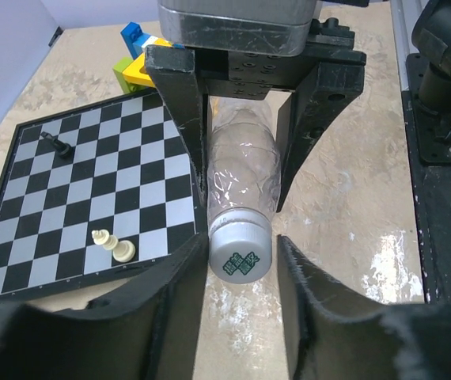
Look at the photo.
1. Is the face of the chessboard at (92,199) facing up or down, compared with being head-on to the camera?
Up.
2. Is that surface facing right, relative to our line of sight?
No.
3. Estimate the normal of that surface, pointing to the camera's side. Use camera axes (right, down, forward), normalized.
[-0.26, -0.49, -0.83]
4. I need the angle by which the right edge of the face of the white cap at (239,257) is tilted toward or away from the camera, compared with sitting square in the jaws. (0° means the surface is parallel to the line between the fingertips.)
3° away.
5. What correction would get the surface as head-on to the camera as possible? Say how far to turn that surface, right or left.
0°.
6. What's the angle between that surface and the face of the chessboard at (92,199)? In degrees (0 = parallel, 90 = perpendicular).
60°.
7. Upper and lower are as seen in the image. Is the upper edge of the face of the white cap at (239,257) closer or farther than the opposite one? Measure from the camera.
Closer.
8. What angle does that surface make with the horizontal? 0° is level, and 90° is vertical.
60°.
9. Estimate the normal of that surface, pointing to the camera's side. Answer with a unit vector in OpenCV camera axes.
[-0.04, 0.47, -0.88]
